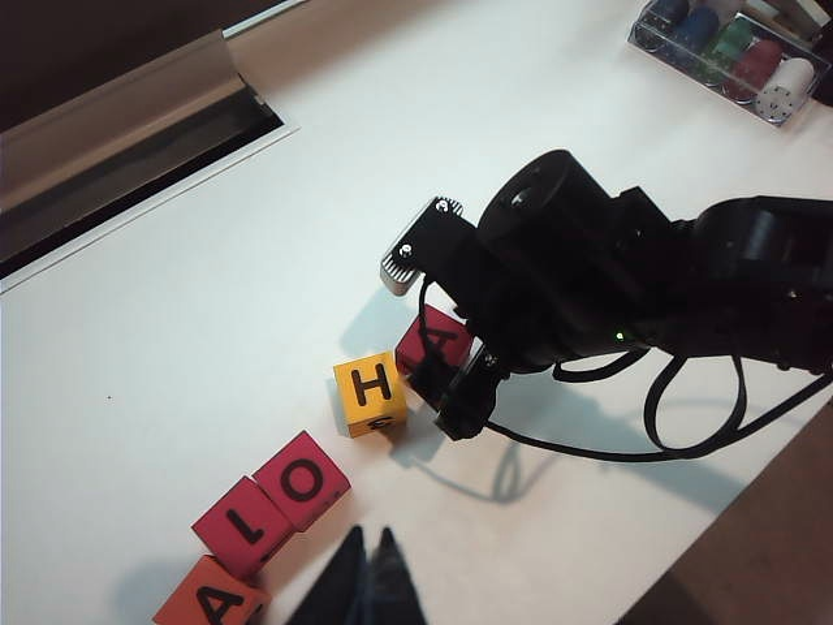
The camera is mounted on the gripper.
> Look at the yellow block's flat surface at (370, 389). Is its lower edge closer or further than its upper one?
Closer.
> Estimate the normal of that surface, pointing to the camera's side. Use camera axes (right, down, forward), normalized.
x=-0.06, y=-0.38, z=-0.92
